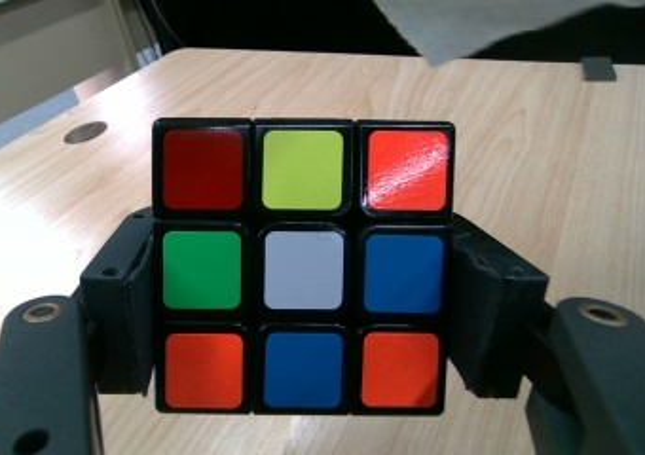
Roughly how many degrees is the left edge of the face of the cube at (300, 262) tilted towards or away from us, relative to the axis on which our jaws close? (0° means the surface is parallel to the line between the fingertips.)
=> away by 1°
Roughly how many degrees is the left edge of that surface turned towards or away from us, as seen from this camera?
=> towards by 6°
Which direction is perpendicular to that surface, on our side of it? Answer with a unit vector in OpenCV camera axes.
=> [0.16, 0.06, -0.99]
